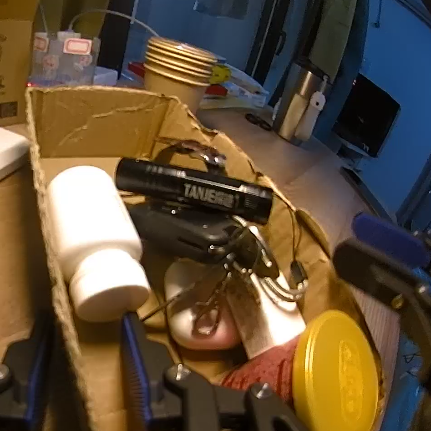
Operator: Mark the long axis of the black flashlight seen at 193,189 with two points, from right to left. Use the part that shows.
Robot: 271,208 and 114,174
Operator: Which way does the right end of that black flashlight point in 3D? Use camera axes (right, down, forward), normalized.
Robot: (0.97, 0.23, -0.08)
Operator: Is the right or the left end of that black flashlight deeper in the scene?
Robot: left
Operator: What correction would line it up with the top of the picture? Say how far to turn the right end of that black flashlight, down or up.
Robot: turn it up by 12°
